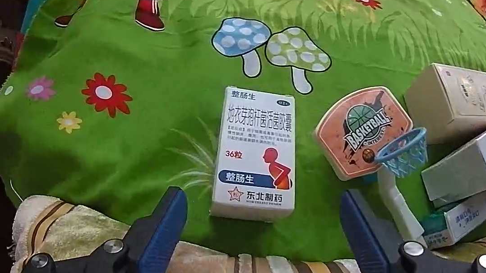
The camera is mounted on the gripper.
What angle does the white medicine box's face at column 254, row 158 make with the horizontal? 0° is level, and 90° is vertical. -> 4 deg
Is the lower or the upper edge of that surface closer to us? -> the lower edge
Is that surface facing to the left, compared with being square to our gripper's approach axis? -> no
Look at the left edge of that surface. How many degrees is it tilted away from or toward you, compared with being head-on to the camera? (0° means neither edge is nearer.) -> toward me by 12 deg
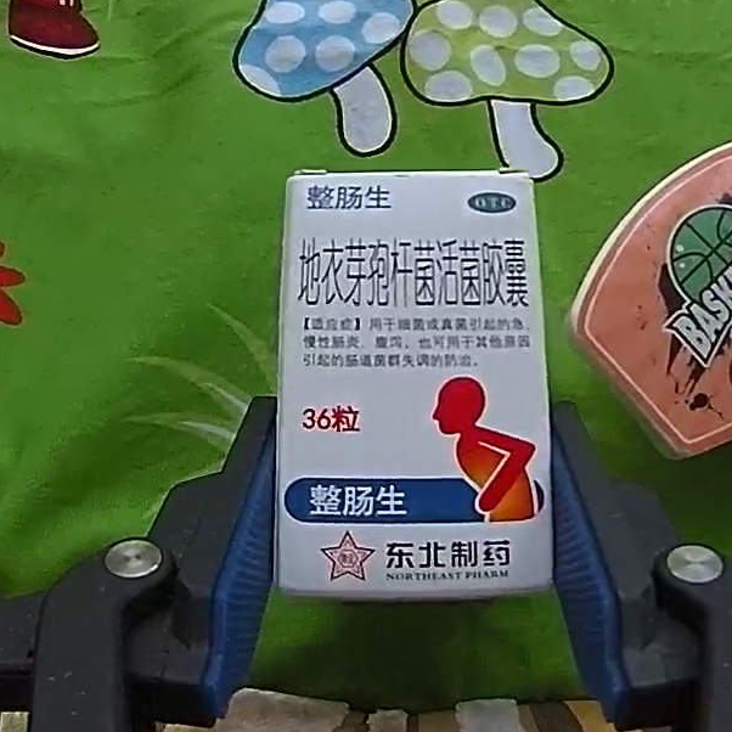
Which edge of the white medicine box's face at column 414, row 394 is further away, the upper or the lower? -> the upper edge
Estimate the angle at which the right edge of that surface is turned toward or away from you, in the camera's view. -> 0 deg
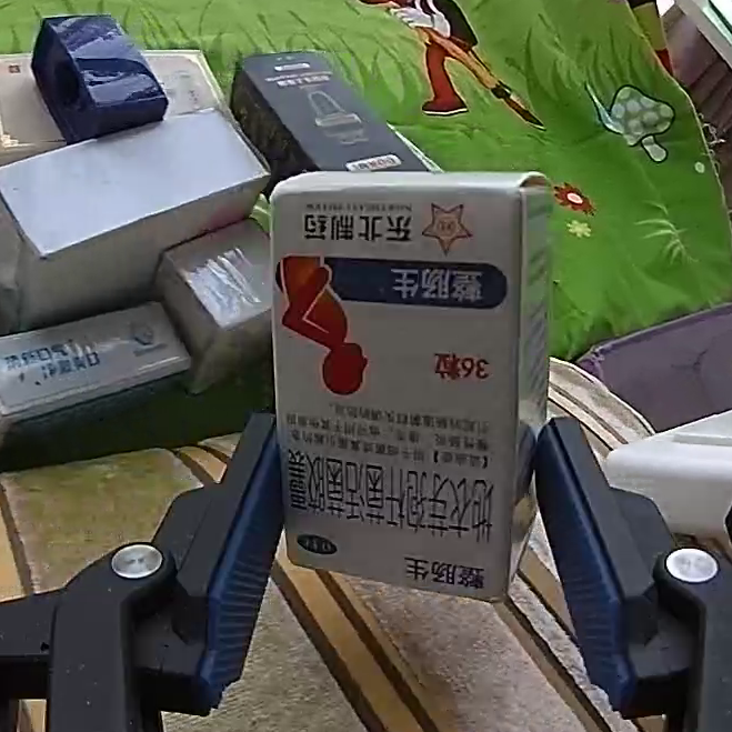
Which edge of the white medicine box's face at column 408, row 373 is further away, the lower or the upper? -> the lower edge
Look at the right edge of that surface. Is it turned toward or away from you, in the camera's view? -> toward me
